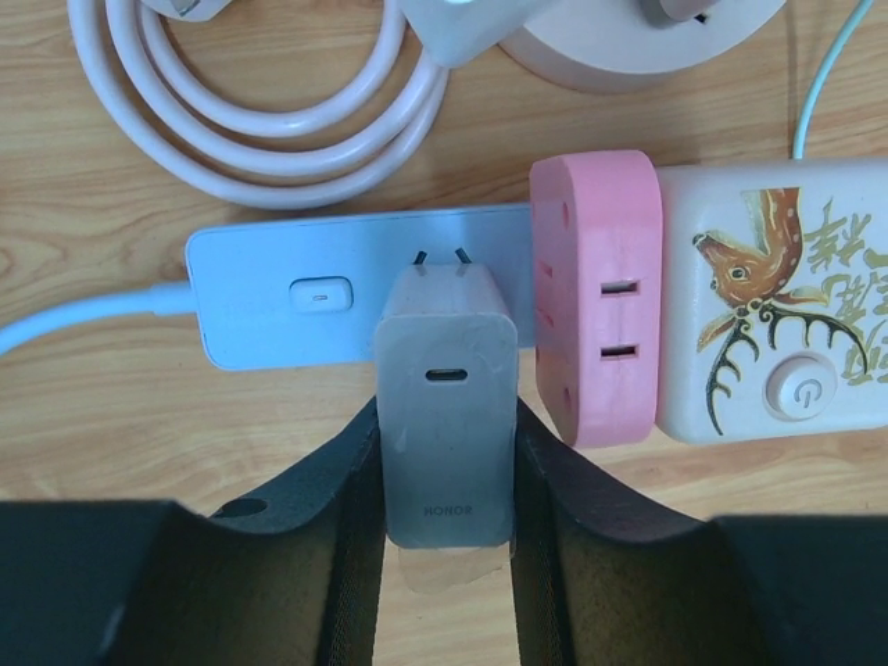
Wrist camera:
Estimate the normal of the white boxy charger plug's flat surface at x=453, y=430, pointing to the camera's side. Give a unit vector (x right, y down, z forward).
[-0.01, 0.26, -0.97]
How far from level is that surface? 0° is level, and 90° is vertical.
2 degrees
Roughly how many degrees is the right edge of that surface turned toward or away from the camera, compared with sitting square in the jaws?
away by 1 degree
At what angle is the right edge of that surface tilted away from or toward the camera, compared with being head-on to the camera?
away by 1 degree
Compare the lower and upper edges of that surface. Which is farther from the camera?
lower
